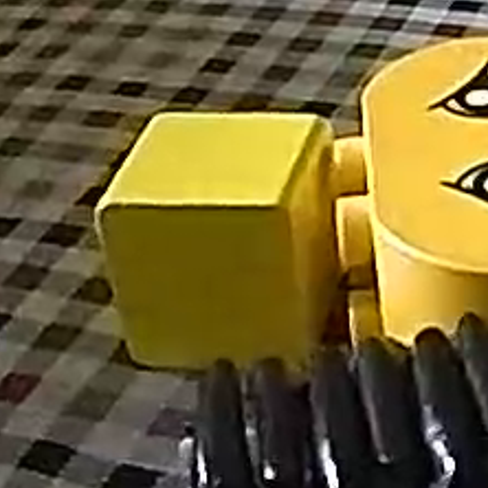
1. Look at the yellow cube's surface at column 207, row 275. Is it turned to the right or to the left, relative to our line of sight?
Left.
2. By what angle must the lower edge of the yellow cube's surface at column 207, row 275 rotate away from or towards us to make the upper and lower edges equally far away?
Turn it towards us by 35 degrees.
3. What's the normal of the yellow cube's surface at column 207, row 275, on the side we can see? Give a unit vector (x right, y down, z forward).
[-0.25, 0.53, -0.81]
